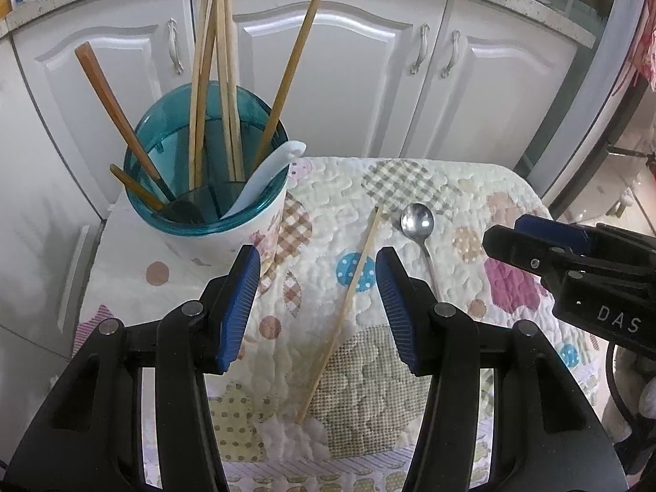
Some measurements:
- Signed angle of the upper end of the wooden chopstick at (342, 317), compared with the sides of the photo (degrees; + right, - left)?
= 21
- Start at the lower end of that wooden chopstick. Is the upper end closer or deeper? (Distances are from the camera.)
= Deeper
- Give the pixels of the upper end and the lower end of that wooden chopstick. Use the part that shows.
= (380, 206) and (296, 423)
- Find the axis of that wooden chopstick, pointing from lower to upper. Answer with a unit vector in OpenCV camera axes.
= x=0.34, y=-0.79, z=0.50
